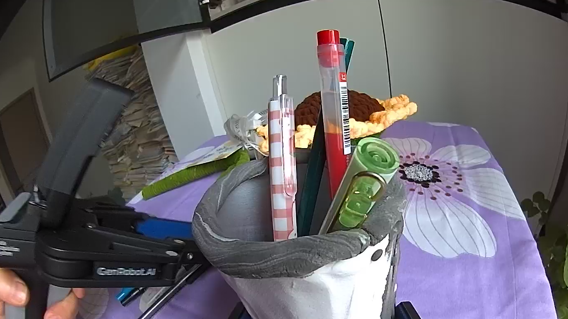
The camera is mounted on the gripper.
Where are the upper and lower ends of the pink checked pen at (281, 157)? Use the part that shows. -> (281, 75) and (285, 240)
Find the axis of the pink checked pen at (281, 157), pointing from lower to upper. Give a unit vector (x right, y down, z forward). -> x=-0.04, y=-1.00, z=0.06
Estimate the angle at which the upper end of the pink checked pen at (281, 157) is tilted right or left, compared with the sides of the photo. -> 2° left
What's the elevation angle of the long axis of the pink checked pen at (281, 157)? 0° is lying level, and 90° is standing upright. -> 62°
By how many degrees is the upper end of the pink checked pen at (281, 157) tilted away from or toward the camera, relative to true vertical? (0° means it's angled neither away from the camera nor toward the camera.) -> 25° away
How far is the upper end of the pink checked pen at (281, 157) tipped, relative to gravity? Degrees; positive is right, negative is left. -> 14
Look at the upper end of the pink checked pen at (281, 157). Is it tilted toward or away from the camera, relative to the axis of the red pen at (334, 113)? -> Away
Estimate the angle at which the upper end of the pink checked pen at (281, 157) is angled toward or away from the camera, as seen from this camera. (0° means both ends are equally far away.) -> 4° away
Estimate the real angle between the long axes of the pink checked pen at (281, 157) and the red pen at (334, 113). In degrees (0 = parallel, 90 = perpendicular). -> 16°
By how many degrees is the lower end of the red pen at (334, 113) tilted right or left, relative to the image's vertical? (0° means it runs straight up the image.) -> 3° right
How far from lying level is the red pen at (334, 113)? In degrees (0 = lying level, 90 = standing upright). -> 77°
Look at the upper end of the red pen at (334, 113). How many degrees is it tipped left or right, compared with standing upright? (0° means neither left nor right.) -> 6° right
